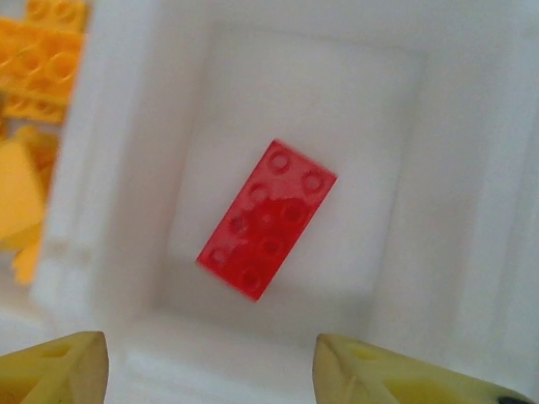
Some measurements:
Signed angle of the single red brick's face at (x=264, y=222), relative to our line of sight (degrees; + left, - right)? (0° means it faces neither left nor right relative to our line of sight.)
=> -1
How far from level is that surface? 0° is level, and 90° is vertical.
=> 4°
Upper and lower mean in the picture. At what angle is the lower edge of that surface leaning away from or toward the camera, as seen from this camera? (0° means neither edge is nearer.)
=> 2° toward
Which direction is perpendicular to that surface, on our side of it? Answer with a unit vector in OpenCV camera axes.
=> x=0.03, y=-0.09, z=-1.00
